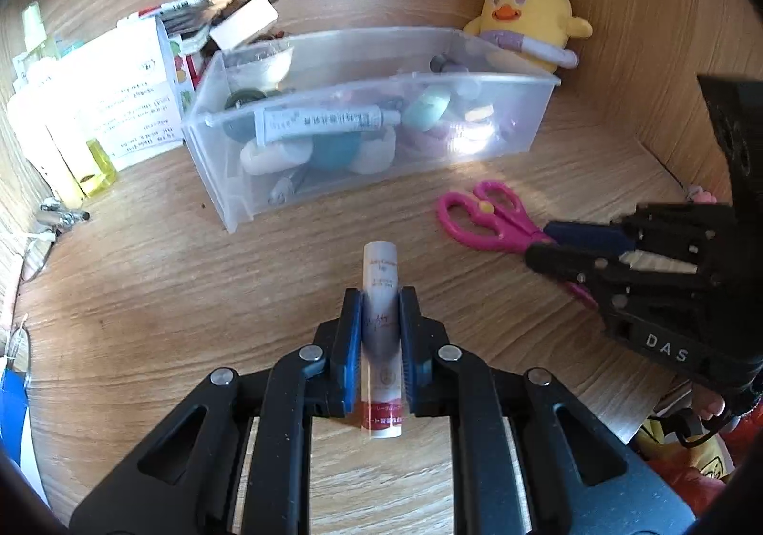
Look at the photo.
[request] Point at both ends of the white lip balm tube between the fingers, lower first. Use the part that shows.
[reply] x=380, y=437 and x=382, y=241
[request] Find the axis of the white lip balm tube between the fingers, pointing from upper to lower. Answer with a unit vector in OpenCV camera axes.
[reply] x=-0.01, y=0.95, z=-0.31
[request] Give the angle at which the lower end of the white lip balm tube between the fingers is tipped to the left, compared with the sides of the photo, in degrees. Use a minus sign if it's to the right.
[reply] 1
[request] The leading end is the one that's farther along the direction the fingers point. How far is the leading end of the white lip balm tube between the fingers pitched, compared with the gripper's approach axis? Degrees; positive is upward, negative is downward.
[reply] 48
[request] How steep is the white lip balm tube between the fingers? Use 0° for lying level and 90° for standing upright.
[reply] 15°
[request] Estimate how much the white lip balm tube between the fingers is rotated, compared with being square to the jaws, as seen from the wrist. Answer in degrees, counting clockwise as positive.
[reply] 1
